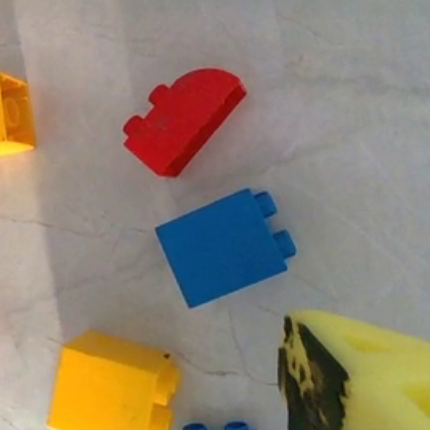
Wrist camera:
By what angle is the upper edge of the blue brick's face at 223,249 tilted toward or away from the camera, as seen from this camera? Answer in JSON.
{"direction": "toward", "degrees": 5}
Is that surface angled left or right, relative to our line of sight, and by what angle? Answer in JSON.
{"direction": "left", "degrees": 6}
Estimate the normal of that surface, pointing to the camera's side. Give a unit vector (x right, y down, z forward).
x=-0.12, y=0.03, z=-0.99
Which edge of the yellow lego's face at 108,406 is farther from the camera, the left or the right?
Left.
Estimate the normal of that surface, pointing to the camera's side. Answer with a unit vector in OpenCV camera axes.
x=-0.10, y=0.00, z=-0.99
